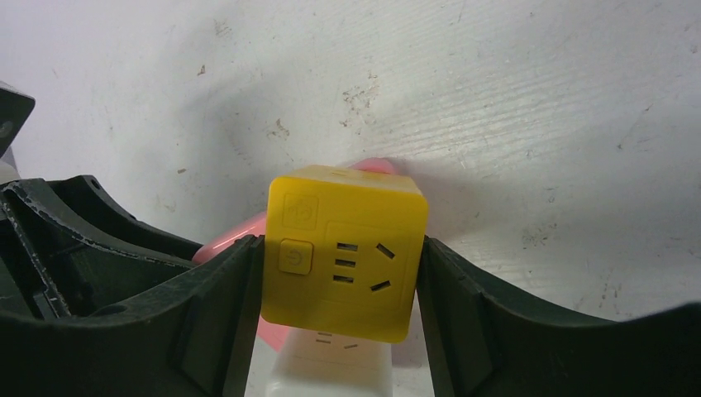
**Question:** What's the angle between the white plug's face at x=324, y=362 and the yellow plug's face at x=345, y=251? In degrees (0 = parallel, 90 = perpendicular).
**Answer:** 82 degrees.

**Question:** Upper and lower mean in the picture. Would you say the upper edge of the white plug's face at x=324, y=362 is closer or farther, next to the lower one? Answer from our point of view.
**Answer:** Farther.

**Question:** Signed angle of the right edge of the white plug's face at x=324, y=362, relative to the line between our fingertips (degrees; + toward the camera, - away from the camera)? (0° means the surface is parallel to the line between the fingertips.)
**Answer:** -7

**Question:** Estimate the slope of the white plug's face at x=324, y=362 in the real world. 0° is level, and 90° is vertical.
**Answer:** 86 degrees.

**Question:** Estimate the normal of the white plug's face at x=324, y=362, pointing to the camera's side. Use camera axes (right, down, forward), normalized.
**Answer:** [0.12, -0.95, -0.30]

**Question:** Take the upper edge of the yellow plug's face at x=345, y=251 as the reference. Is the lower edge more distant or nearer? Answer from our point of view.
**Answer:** More distant.

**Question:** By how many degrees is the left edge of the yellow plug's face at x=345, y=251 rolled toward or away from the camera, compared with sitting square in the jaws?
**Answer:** Away by 6 degrees.

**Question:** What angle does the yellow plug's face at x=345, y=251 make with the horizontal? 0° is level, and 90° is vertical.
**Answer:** 25 degrees.

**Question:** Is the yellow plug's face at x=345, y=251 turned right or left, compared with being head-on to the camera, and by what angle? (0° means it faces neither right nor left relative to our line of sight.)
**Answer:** Left by 6 degrees.

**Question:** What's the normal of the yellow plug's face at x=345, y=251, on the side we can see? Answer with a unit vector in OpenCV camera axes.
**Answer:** [-0.09, 0.16, -0.98]

